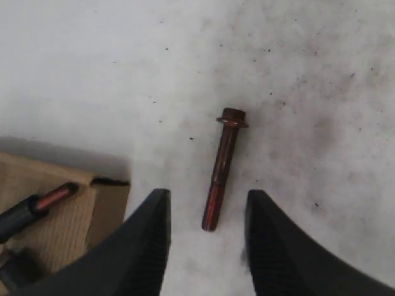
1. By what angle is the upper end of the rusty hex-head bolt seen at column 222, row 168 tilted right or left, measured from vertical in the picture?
13° right
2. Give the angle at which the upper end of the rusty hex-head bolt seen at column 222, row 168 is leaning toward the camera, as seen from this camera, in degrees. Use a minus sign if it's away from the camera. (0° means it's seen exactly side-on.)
4
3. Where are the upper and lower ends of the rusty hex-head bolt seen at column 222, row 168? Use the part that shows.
column 235, row 109 and column 207, row 230
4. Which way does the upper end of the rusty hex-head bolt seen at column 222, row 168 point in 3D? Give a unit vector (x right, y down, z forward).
x=0.23, y=-0.97, z=-0.02
